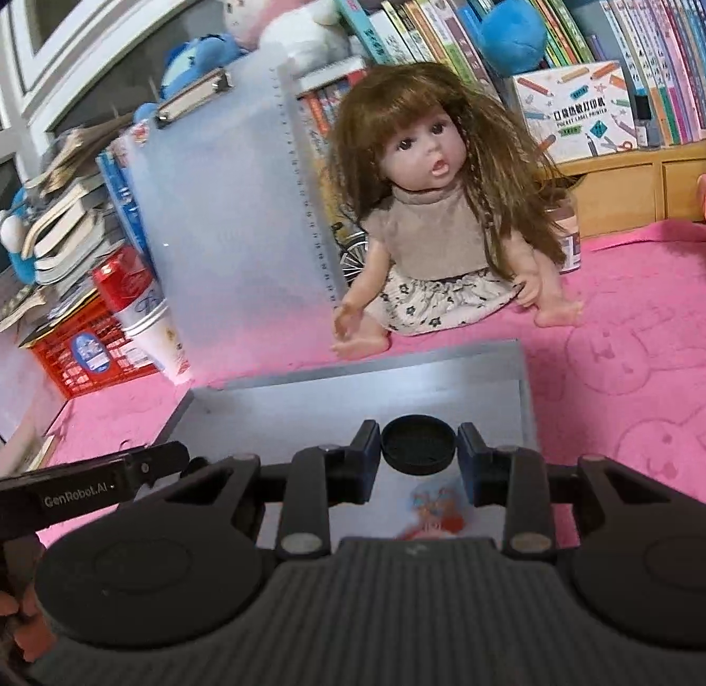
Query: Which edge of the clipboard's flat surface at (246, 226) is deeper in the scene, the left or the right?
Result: left
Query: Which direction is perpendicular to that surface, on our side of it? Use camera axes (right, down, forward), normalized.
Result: (-0.30, 0.35, -0.89)
